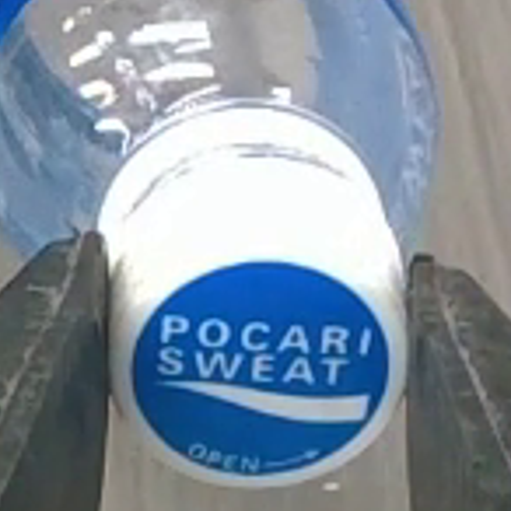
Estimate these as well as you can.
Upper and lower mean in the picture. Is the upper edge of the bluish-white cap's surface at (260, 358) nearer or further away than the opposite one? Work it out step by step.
Normal (right, down, forward): [0.06, 0.38, -0.92]
Result: nearer

